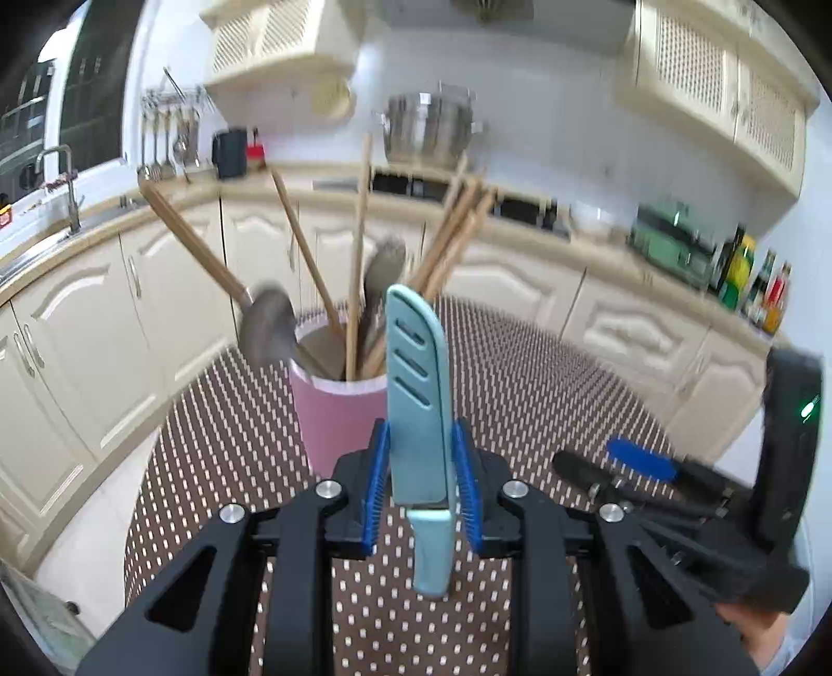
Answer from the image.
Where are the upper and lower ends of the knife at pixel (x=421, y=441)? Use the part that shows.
(x=407, y=283) and (x=437, y=597)
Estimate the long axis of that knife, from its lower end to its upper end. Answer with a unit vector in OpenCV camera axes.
[-0.09, -0.99, -0.14]
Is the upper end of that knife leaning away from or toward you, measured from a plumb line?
away
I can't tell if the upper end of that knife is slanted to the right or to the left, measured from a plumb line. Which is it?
left
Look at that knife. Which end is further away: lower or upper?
lower
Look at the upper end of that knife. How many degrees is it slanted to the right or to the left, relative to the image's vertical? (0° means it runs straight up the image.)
left by 5°
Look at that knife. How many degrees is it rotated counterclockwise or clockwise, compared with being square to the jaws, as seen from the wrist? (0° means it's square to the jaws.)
CCW by 5°
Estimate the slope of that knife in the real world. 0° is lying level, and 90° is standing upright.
61°
